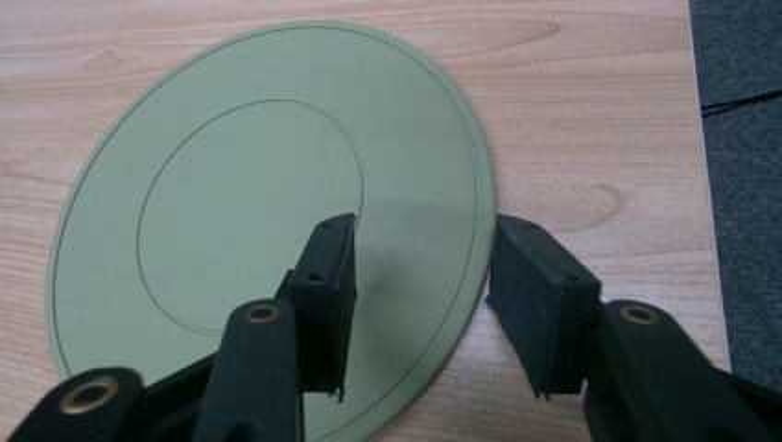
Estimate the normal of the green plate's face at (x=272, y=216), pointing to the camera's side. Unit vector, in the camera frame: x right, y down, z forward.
[-0.22, -0.34, -0.92]
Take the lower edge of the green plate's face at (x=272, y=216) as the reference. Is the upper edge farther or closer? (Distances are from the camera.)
Farther
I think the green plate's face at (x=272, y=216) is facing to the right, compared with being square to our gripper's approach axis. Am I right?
No
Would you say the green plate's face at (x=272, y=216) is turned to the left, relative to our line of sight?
Yes
